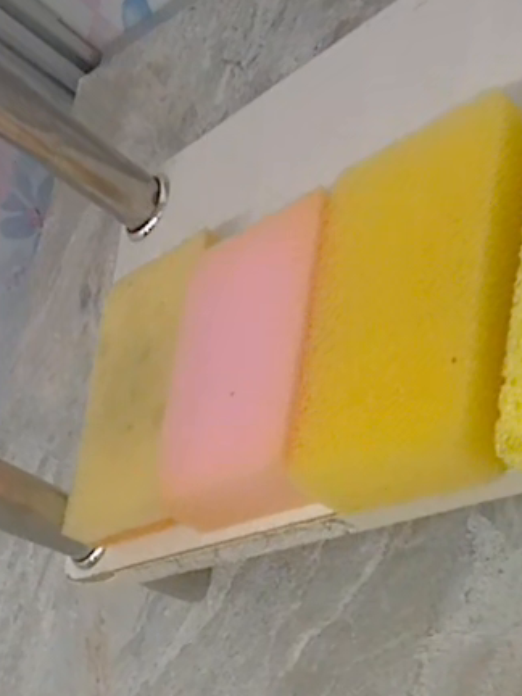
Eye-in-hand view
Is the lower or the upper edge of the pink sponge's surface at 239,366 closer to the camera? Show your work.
Normal (right, down, forward): x=-0.71, y=-0.41, z=-0.57
Result: lower
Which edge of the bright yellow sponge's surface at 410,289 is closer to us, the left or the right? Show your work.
Normal (right, down, forward): x=-0.68, y=-0.43, z=-0.59
Result: right
